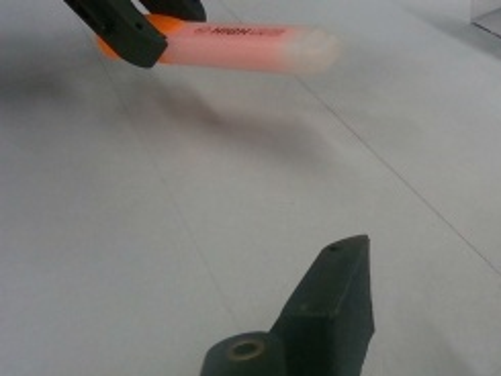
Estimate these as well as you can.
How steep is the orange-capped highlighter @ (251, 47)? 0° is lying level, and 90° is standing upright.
3 deg.
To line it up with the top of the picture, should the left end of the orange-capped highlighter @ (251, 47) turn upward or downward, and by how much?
Turn it downward by 4 deg.
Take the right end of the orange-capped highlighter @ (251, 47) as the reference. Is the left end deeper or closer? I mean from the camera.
Deeper.
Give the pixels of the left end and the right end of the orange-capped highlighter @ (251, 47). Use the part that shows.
(152, 40) and (338, 54)
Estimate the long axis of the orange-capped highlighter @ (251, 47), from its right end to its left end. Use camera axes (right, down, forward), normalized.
[-0.81, -0.11, 0.57]
